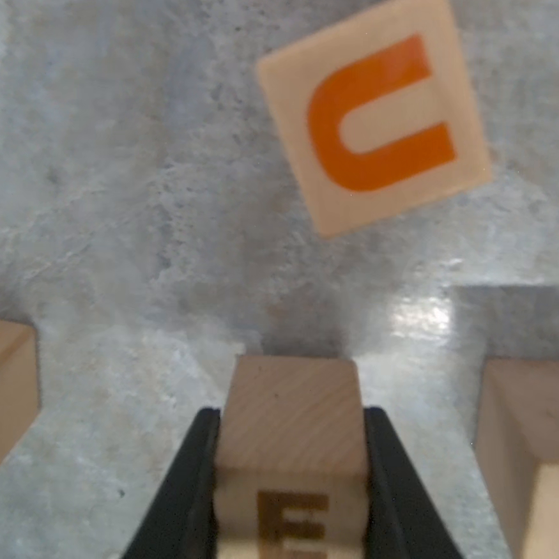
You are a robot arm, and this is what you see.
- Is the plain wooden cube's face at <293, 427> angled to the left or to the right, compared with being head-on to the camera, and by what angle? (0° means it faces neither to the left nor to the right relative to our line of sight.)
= 0 degrees
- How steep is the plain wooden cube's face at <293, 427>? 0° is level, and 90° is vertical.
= 87 degrees
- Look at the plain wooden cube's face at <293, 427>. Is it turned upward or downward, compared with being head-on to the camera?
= Up
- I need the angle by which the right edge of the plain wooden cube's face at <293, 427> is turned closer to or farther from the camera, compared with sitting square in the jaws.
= 0 degrees
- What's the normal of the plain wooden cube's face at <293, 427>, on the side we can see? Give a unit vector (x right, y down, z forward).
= x=-0.01, y=-0.85, z=-0.53
